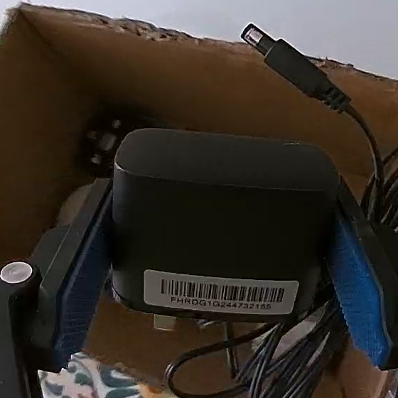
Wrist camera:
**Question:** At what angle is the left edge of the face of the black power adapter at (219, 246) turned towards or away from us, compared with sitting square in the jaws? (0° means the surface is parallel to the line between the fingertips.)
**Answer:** 0°.

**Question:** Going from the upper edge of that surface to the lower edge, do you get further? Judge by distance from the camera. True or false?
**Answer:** True.

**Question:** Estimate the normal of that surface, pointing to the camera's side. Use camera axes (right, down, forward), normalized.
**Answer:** [-0.03, 0.45, -0.89]

